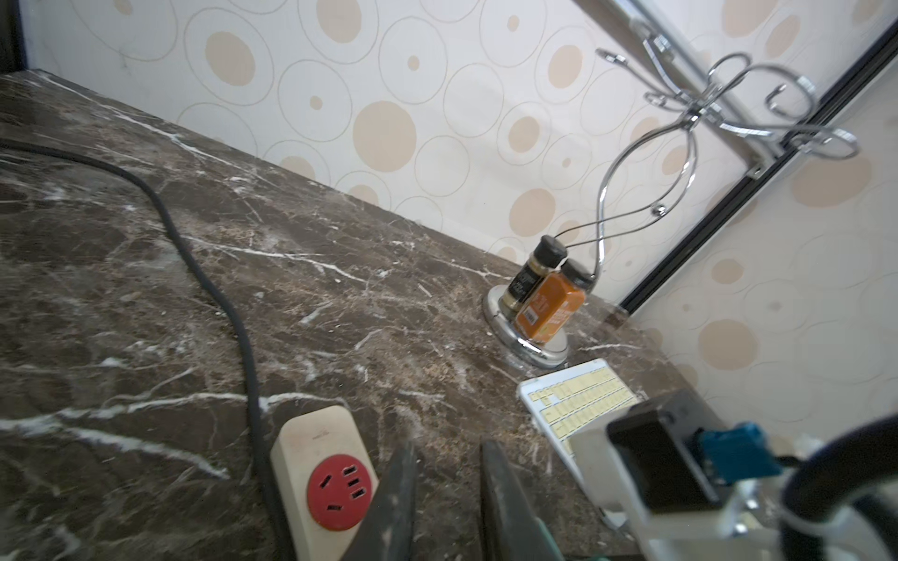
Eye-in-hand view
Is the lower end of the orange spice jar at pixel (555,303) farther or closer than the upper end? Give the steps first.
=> Ends: lower (526,338); upper (585,268)
Axis, upper to lower (right, down, forward): (-0.50, 0.75, 0.44)
Result: farther
